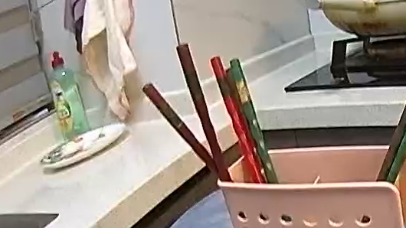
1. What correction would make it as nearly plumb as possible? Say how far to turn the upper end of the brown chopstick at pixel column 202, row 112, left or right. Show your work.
Ends: upper column 181, row 43; lower column 226, row 181
Axis, lower to upper (right, down, forward): [-0.33, -0.92, -0.22]
Up: [-0.25, -0.94, -0.23]
Result: turn it 5° right
